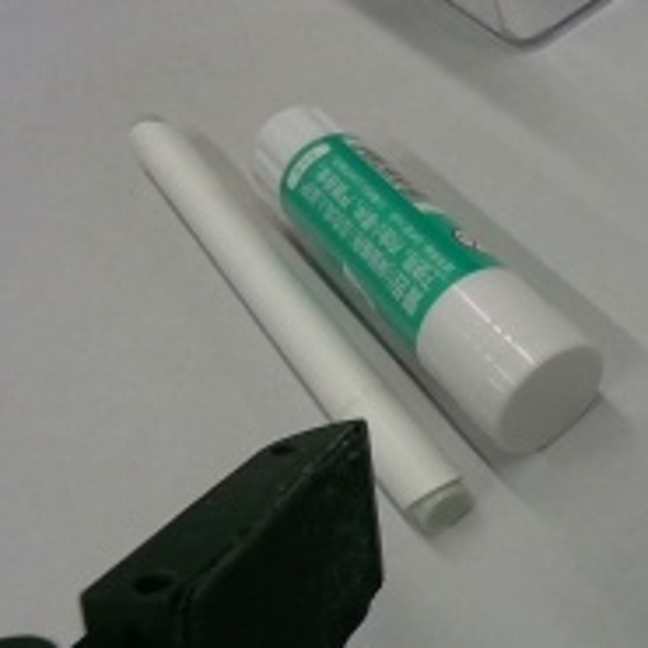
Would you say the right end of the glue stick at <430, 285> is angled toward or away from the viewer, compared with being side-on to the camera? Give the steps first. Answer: Ends: right <575, 420>; left <262, 129>
Axis, left to right (right, down, forward): x=0.49, y=0.55, z=-0.68
Result: toward the viewer
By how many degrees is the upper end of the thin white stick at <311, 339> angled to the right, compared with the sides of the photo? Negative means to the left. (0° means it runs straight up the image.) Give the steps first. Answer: Ends: upper <139, 123>; lower <455, 520>
Result: -38
